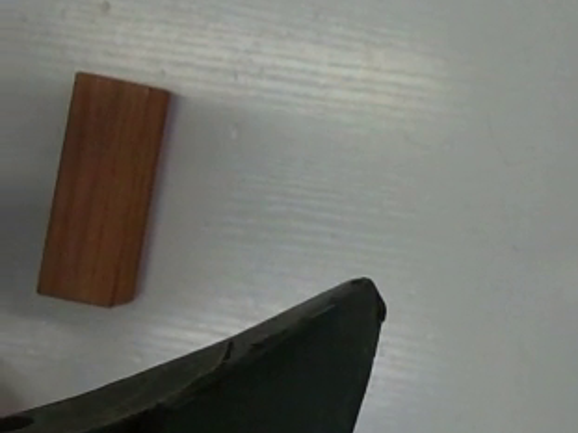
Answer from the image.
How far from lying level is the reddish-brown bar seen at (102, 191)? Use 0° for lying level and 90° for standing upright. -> 1°.
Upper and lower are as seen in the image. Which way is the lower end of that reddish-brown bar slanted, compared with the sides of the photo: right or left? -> Left.
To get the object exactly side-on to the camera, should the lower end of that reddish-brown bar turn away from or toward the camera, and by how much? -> Turn it 6° toward the camera.
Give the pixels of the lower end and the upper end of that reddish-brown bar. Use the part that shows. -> (80, 304) and (124, 81)
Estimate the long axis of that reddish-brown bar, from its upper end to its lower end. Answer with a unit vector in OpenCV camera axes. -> [-0.18, 0.98, 0.10]
